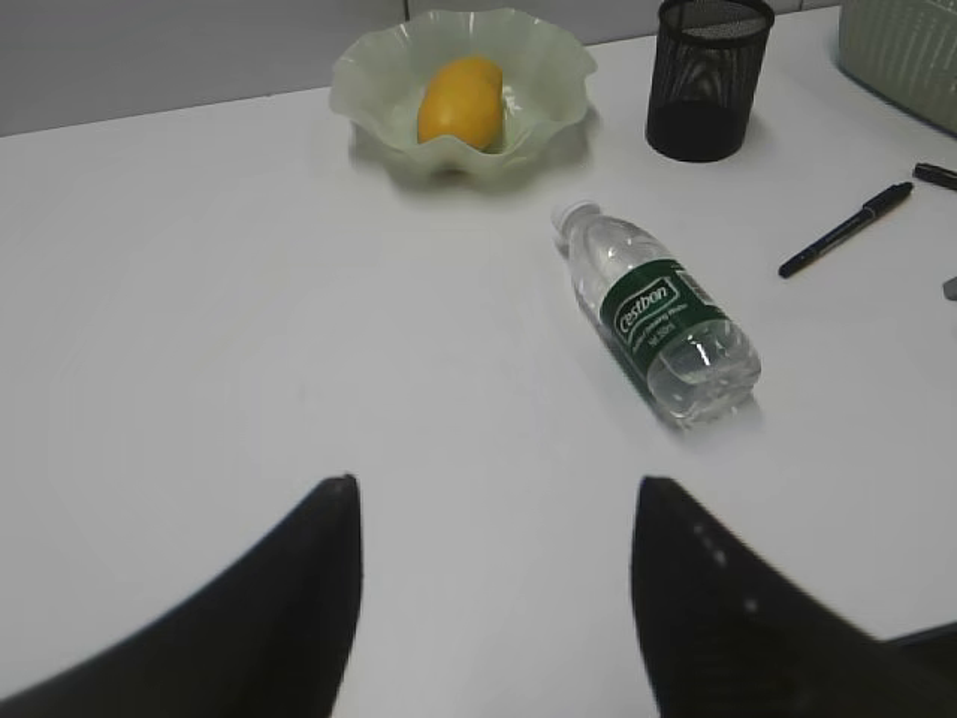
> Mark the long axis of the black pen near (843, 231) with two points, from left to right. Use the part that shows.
(780, 274) and (912, 183)
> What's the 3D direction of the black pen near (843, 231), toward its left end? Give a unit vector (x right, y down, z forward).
(-0.80, 0.50, -0.33)
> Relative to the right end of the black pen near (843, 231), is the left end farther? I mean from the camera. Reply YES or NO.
NO
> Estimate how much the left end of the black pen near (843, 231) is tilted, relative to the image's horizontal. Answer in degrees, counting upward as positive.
-35
